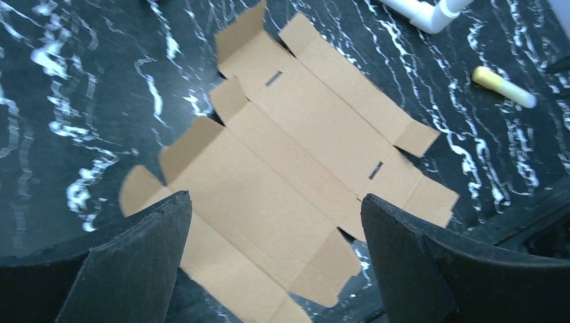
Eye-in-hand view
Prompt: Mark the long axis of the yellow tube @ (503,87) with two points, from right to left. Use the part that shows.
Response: (536,104) and (473,71)

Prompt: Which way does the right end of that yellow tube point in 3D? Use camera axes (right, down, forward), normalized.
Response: [0.92, 0.35, 0.20]

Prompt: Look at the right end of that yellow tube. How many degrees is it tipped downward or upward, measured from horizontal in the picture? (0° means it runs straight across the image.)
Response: 27° down

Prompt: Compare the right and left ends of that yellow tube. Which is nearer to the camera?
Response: Left

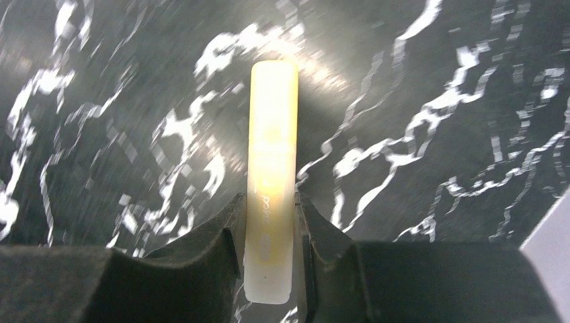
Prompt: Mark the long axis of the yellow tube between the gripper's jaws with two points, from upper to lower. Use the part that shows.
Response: (275,60) and (268,303)

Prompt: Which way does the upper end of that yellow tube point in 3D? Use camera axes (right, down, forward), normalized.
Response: [0.03, -1.00, 0.02]

